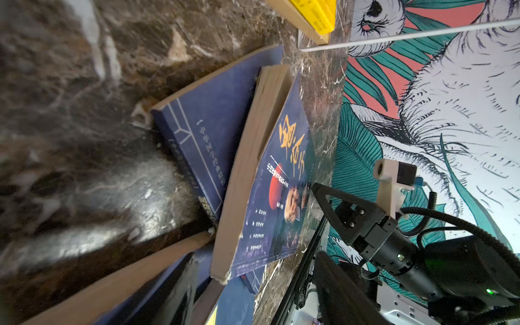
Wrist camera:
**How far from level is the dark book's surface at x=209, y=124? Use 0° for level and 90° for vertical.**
2°.

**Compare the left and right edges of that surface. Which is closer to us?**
The left edge.

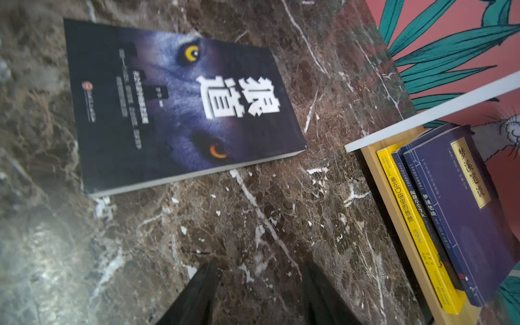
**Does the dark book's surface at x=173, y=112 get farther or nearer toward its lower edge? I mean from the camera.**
Nearer.

